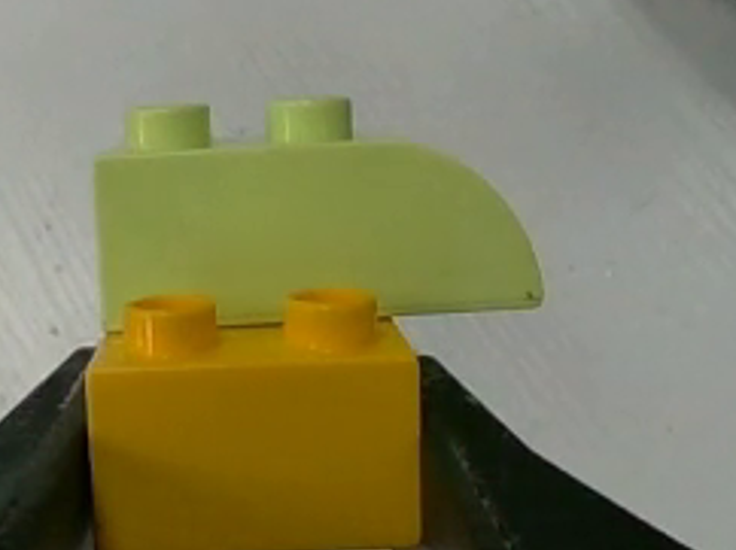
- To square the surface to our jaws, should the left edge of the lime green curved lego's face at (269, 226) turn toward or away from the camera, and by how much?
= turn it 1 degree toward the camera
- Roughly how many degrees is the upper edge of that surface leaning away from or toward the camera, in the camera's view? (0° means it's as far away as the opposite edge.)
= 0 degrees
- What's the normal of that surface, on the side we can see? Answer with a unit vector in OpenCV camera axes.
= x=0.06, y=0.05, z=-1.00
